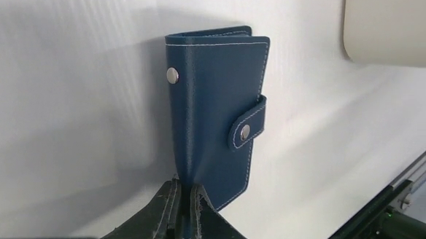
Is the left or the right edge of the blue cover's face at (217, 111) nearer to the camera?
The left edge
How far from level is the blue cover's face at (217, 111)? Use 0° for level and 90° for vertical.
12°
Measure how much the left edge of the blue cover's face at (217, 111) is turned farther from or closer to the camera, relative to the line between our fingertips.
Closer to the camera by 47°
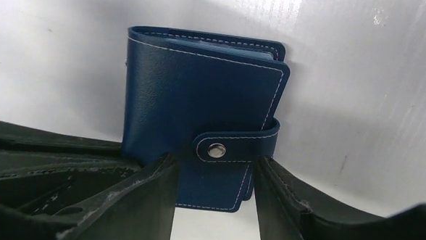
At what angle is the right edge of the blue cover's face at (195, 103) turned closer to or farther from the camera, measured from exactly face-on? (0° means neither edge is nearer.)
Closer to the camera by 6°
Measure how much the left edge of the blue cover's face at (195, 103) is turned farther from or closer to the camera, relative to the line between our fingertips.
Farther from the camera by 3°
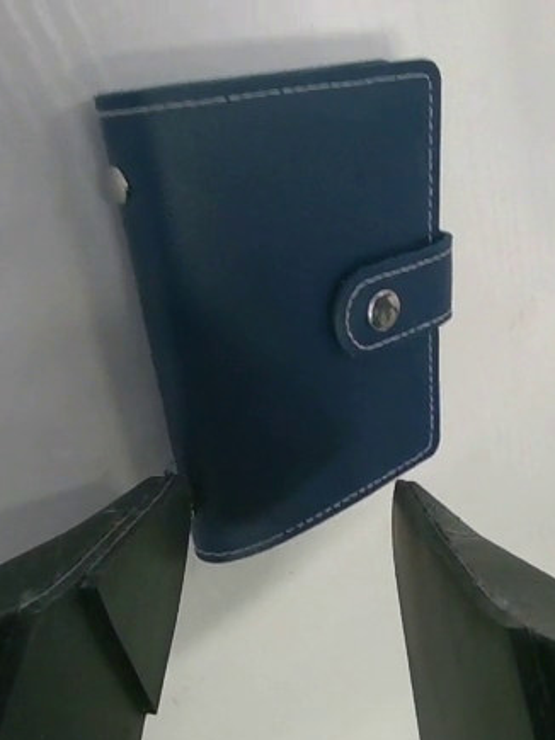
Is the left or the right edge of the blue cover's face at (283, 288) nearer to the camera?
The left edge
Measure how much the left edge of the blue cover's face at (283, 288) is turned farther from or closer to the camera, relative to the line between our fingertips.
Closer to the camera by 34°
